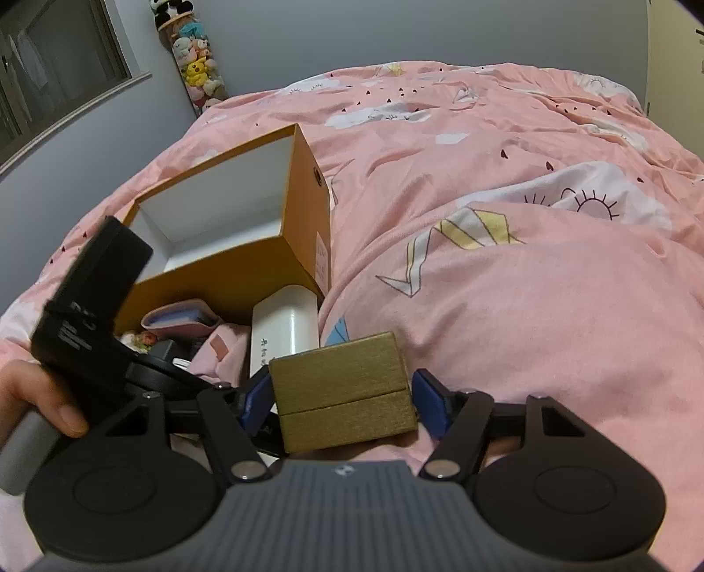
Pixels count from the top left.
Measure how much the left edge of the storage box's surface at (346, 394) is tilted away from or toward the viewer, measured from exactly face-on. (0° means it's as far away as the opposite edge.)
Away by 2°.
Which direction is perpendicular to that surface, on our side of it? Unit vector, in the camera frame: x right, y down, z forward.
[-0.02, -0.44, -0.90]
